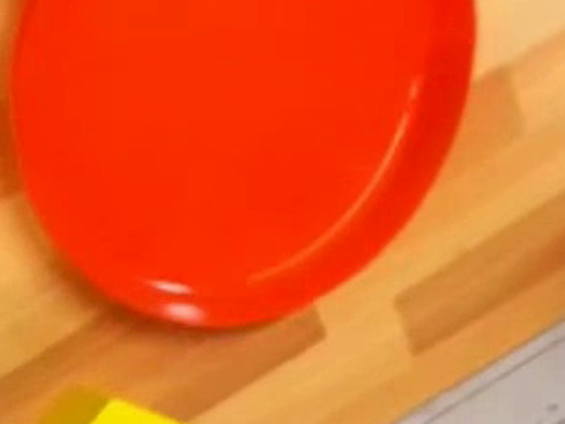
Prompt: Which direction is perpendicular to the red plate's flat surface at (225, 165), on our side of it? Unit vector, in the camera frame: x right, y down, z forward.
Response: x=0.46, y=0.06, z=-0.88

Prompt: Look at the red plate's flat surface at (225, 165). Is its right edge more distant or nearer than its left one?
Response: more distant

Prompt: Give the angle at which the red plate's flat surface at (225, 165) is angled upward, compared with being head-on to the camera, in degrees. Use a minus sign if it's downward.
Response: -2

